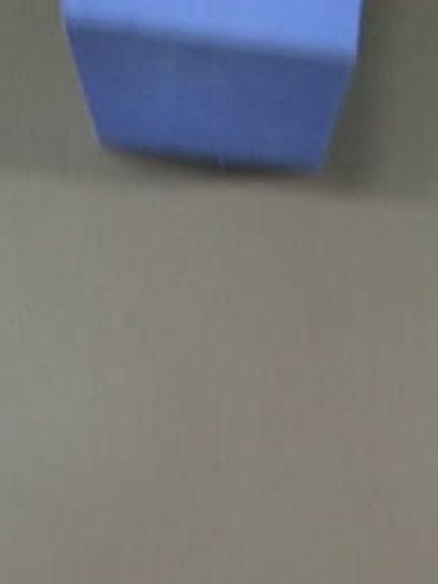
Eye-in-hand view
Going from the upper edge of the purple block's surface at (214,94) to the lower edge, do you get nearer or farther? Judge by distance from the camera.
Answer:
farther
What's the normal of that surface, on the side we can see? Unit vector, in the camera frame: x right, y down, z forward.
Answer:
(-0.10, 0.95, -0.28)
